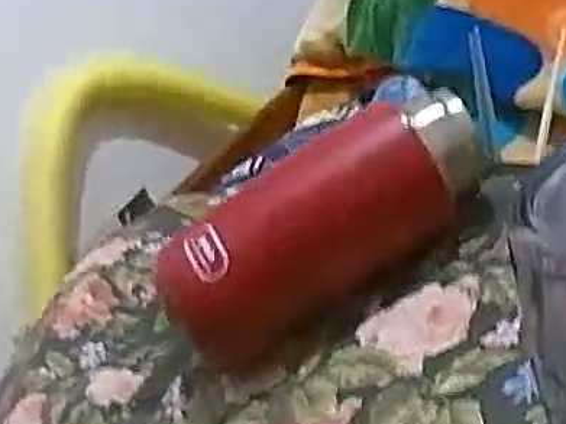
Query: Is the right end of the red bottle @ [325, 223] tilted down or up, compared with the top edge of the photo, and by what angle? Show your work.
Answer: Ends: right [476, 126]; left [182, 333]
Result: up by 35 degrees
